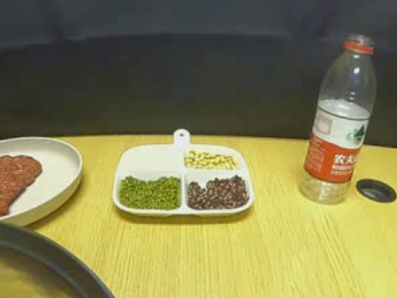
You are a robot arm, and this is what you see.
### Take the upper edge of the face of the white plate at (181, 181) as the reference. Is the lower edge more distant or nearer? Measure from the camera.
Nearer.

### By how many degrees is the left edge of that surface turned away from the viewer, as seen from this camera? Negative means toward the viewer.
2

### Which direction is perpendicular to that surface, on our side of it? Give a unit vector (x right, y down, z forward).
[0.00, -0.87, -0.48]

